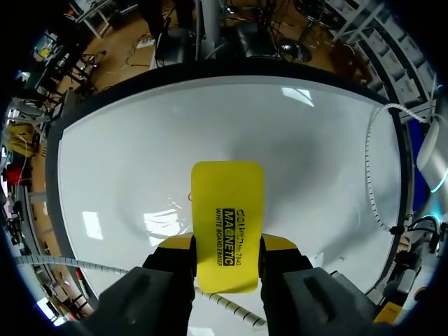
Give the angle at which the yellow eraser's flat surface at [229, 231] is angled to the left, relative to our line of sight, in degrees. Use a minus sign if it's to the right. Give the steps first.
Normal (right, down, forward): [-0.01, -0.09, -1.00]
Result: -2
